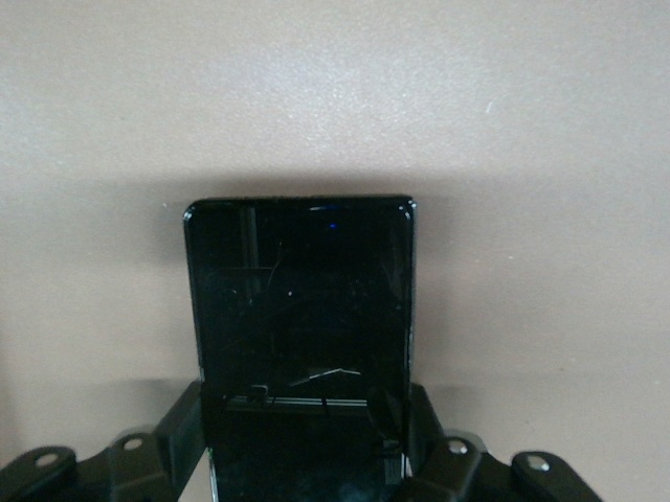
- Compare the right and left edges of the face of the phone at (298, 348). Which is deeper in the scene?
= Left.
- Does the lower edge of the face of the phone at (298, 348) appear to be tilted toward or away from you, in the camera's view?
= Away.
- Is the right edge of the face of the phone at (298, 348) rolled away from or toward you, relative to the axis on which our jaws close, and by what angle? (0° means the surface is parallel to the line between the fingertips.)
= 4 degrees toward.
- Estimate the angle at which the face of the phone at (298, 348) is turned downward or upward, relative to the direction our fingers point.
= 5 degrees down.
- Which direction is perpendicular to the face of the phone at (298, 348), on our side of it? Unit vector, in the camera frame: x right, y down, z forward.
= x=-0.07, y=0.20, z=-0.98
